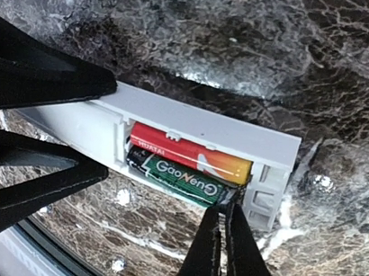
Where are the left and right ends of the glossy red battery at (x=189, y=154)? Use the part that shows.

(x=131, y=131) and (x=249, y=175)

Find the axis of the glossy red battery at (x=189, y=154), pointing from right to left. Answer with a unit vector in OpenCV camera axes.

[-0.89, -0.32, 0.34]

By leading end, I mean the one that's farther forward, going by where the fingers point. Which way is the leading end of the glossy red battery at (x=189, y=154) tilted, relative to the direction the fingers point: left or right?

left

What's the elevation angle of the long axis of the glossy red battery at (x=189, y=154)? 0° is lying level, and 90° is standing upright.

0 degrees

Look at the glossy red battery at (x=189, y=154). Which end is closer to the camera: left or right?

right

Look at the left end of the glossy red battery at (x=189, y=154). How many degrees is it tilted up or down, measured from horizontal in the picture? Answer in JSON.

{"direction": "up", "degrees": 20}

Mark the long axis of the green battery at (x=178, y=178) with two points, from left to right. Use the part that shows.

(x=127, y=153) and (x=230, y=201)

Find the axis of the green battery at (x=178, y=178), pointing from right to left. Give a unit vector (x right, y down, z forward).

[-0.85, -0.36, 0.38]

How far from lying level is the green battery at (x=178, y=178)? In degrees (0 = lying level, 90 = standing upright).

4 degrees

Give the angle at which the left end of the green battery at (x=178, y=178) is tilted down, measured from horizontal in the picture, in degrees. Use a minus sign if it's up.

-25

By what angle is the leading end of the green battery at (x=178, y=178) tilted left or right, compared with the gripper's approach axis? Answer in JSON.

{"direction": "left", "degrees": 65}

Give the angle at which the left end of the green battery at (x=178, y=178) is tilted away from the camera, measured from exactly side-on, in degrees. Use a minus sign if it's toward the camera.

21

